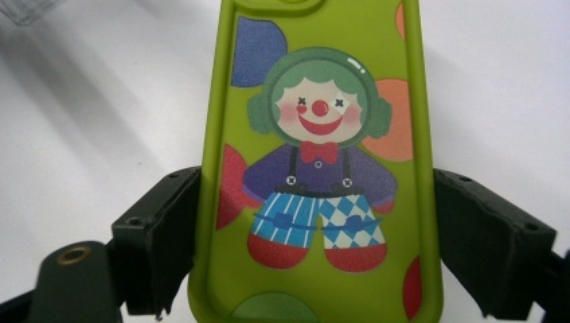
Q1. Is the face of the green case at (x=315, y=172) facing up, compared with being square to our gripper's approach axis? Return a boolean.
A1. True

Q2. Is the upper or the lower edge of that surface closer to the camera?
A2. Lower

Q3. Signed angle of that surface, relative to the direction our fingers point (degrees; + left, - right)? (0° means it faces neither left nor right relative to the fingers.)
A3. 2

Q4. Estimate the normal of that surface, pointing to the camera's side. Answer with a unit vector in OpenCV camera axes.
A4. (-0.02, -0.20, -0.98)

